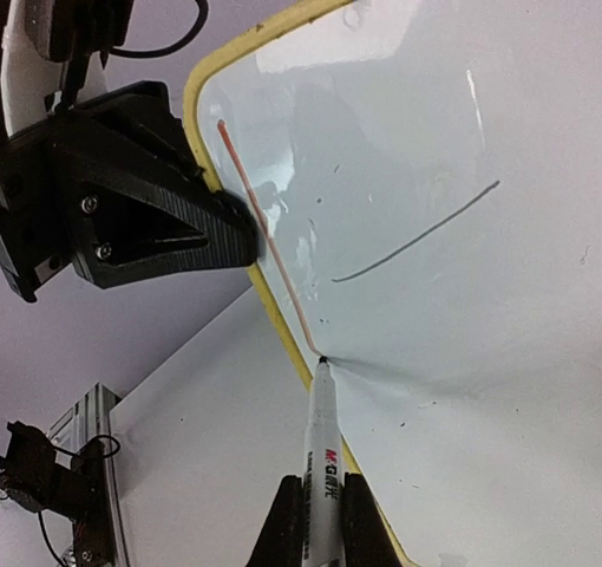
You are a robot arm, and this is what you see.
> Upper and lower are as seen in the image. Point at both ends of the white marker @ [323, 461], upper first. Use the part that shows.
[323, 357] and [322, 566]
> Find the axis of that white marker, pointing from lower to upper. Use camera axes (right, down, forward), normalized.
(0.06, -0.38, 0.92)
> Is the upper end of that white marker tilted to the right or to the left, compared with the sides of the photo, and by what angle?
0 deg
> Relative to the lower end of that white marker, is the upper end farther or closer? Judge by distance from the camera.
Farther
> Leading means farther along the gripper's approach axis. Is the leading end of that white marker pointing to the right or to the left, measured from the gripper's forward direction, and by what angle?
0 deg
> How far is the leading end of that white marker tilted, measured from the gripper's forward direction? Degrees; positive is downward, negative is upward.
4
